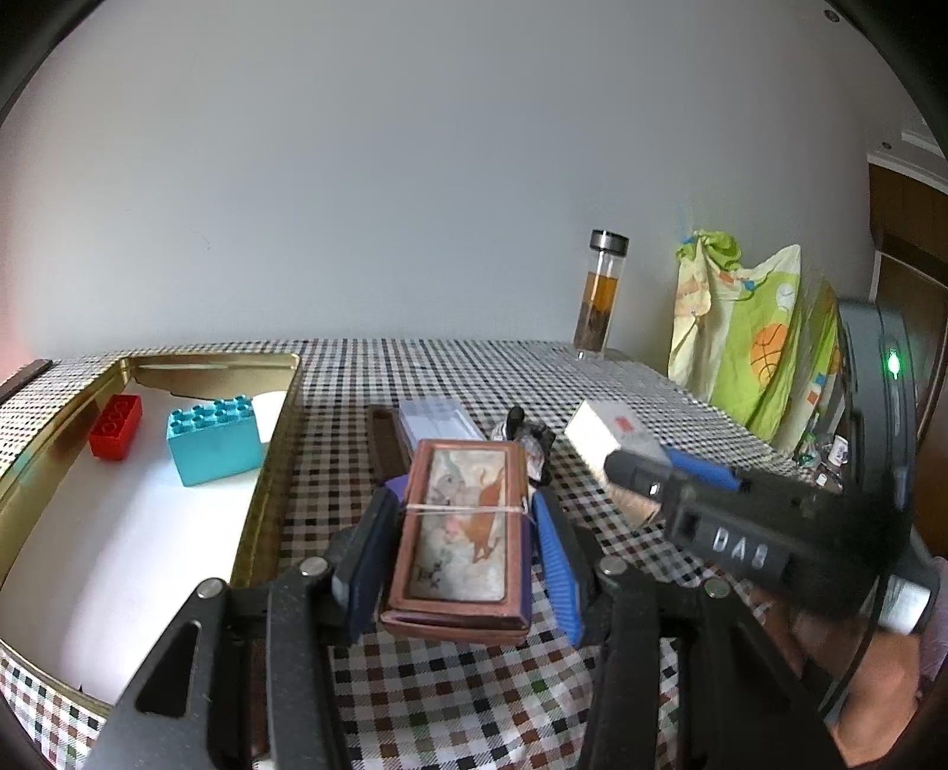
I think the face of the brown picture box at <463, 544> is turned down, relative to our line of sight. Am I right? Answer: No.
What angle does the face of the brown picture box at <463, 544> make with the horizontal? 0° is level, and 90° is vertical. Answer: 15°.
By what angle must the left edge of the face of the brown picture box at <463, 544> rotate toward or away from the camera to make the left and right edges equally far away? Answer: Turn it toward the camera by 1°.
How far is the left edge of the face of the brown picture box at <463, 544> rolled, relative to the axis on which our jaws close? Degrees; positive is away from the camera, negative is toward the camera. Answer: 2
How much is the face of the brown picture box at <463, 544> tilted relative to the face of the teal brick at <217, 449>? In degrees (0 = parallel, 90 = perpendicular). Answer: 85°.
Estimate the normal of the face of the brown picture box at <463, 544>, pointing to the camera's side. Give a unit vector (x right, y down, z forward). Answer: [0.00, -0.81, -0.58]
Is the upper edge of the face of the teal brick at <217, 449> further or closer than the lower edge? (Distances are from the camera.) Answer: Closer.
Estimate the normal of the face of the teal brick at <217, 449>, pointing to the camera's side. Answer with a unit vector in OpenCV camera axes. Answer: [0.67, 0.36, -0.65]
